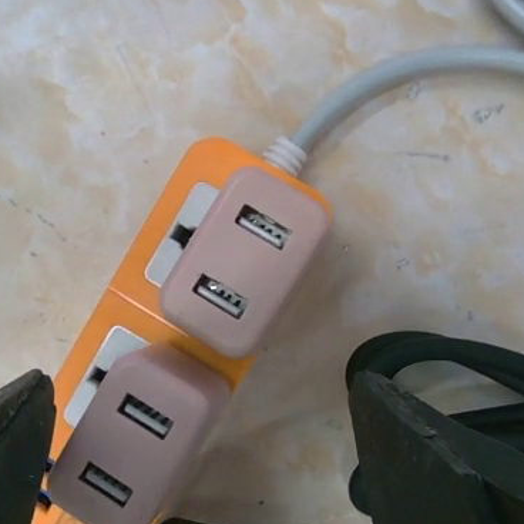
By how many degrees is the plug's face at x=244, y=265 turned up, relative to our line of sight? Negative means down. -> 3
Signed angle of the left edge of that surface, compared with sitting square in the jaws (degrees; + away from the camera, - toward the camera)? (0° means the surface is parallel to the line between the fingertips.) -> 6
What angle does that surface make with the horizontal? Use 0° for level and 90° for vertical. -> 1°.
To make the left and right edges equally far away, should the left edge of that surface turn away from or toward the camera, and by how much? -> Turn it 3° toward the camera.
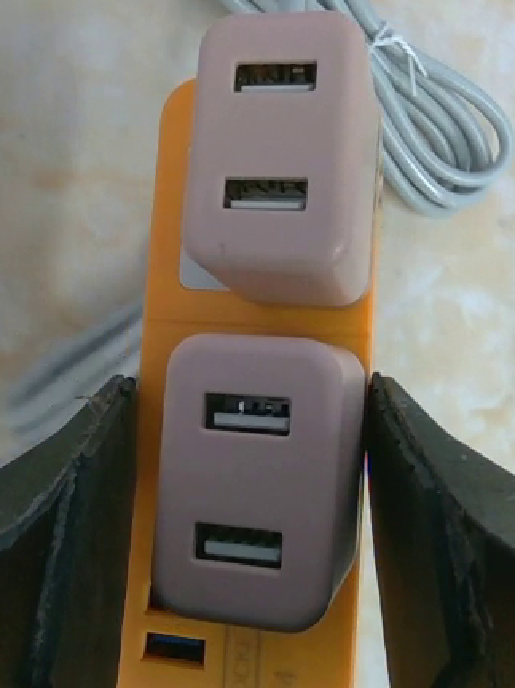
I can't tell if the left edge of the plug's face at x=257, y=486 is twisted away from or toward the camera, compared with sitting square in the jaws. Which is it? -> Away.
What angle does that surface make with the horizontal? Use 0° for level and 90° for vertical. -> 33°.
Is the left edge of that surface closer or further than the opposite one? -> Further.
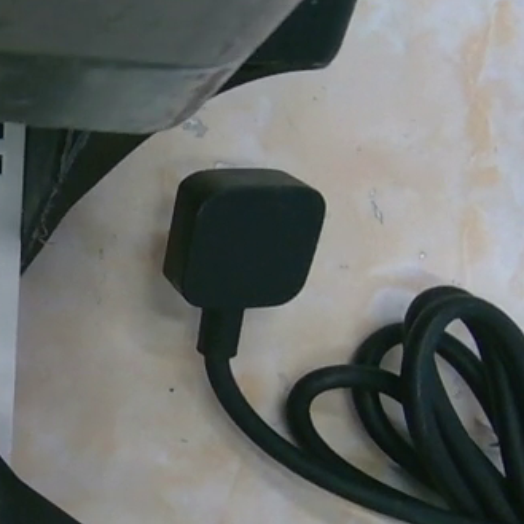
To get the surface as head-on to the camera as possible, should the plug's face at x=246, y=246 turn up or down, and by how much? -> Turn it 21° up.
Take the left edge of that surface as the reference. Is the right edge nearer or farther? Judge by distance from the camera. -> Farther.
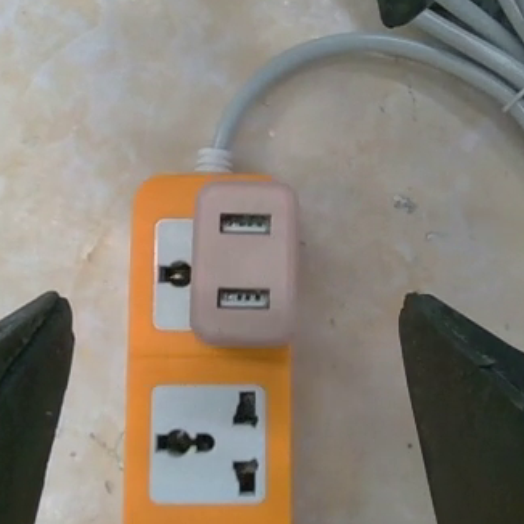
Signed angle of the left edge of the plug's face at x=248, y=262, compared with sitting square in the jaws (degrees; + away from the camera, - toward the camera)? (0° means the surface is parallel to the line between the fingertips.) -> -2
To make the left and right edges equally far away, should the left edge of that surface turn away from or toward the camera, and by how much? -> Turn it 2° away from the camera.
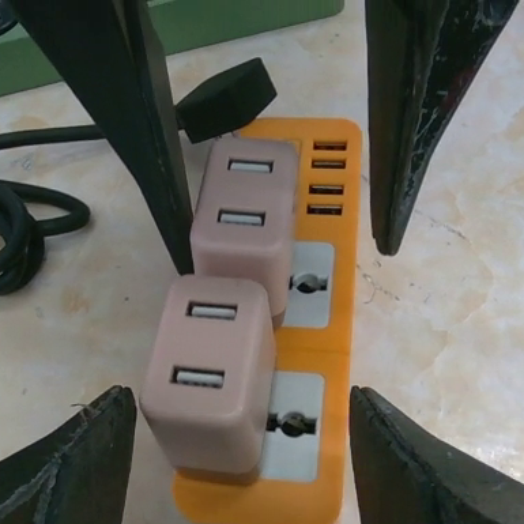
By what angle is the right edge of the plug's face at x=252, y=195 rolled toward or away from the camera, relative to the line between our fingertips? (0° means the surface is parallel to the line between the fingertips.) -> 2° toward.
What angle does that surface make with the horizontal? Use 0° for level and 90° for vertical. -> 5°.
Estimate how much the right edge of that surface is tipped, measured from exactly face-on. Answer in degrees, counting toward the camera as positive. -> 2
